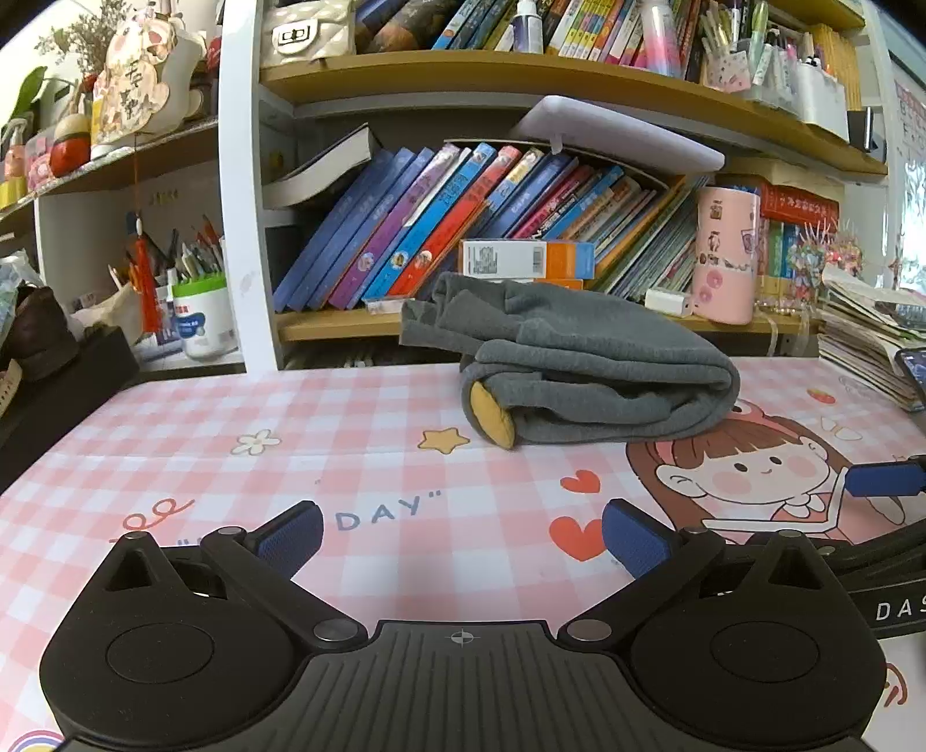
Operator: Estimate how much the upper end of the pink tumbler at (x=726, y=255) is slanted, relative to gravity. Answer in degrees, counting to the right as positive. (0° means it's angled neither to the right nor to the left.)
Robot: -1
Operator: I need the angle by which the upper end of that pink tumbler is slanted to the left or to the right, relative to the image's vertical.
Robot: 4° to the right
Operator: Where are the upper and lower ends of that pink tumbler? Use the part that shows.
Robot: (x=728, y=188) and (x=719, y=322)
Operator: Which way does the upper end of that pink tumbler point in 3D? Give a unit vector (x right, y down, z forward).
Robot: [-0.02, -0.94, -0.35]
